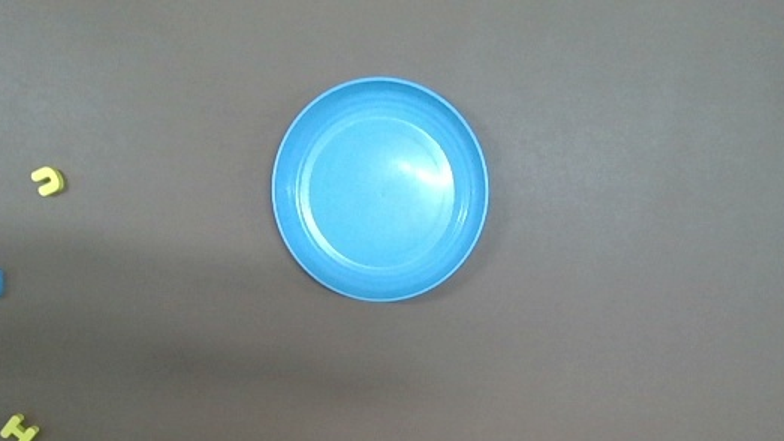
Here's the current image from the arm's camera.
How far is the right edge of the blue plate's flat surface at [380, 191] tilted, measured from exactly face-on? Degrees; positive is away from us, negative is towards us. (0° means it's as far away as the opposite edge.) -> -4
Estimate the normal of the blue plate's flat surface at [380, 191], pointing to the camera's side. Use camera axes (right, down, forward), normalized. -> x=-0.06, y=0.01, z=-1.00
